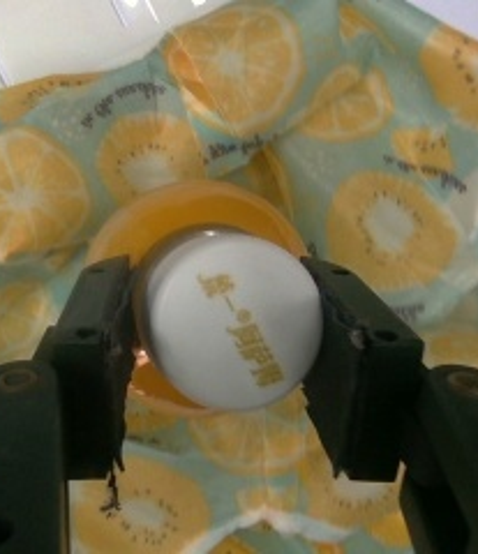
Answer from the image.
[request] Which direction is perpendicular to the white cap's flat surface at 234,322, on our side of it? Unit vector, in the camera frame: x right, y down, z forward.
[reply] [0.18, -0.06, -0.98]
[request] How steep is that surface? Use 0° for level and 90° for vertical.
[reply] 8°
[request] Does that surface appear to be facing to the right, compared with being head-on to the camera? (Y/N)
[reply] Y
